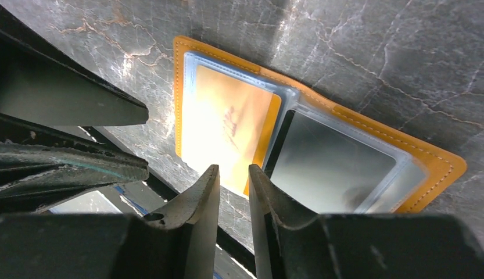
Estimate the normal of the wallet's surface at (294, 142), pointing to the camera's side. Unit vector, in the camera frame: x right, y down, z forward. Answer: (-0.54, 0.45, -0.71)
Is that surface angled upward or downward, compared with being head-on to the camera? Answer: Downward
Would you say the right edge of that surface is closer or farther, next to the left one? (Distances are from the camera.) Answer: Closer
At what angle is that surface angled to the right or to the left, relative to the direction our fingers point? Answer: 35° to the left
